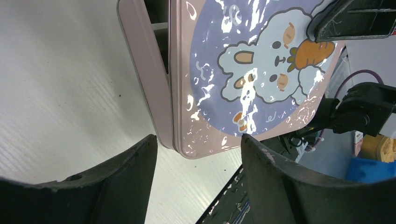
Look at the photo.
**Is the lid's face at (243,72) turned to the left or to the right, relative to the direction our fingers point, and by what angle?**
to the right by 26°

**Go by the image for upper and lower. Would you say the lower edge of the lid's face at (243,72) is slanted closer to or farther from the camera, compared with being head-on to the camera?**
farther from the camera

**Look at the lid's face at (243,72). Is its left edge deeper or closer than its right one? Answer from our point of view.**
closer

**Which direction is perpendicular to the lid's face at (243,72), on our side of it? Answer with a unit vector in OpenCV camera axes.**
x=0.40, y=0.42, z=-0.81

